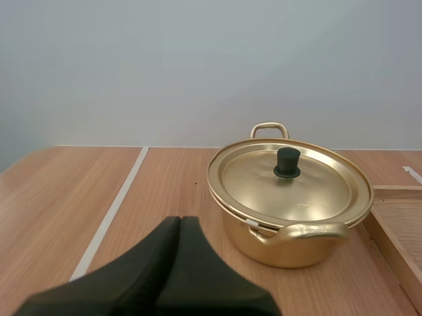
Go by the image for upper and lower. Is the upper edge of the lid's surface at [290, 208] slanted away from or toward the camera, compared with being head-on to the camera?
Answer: Away from the camera
